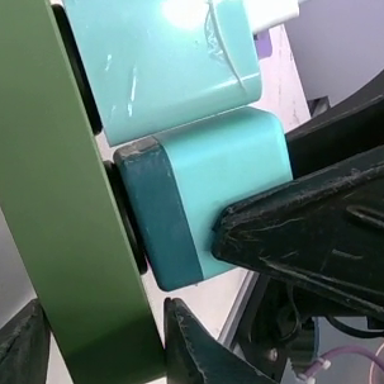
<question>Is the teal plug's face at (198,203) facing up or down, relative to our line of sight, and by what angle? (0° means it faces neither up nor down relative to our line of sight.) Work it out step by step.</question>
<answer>Normal (right, down, forward): [0.25, 0.30, -0.92]
Result: 19° down</answer>
